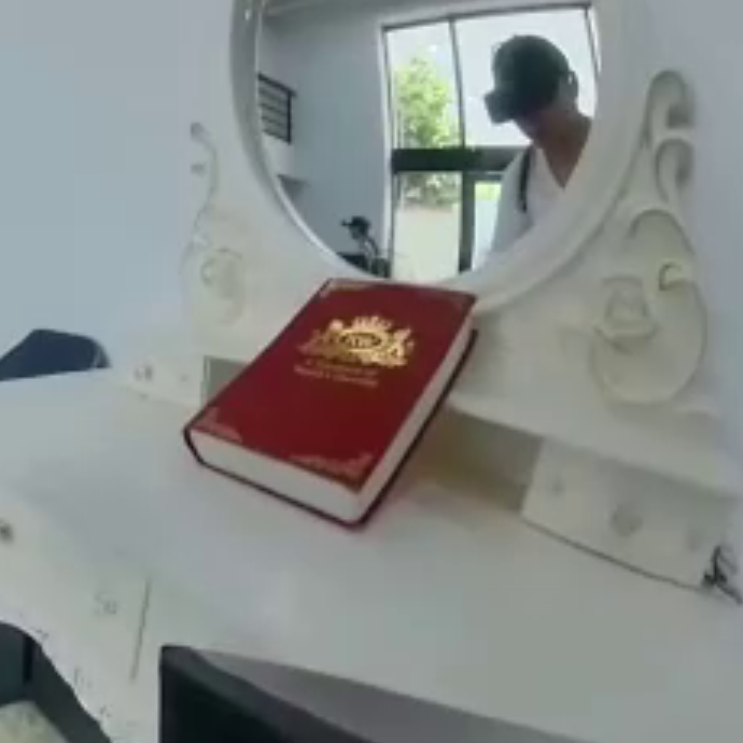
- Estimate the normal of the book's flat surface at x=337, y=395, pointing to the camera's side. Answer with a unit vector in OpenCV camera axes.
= (-0.11, -0.79, -0.60)
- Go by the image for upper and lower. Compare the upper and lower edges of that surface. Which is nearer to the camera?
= Lower
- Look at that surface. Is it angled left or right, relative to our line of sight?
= Left
